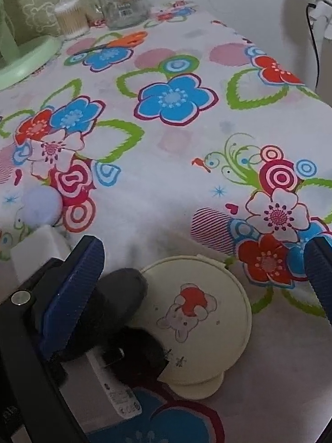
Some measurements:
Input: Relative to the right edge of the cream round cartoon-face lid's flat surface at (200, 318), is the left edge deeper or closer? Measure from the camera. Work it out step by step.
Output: Normal (right, down, forward): x=-0.24, y=-0.49, z=-0.84
Result: Deeper
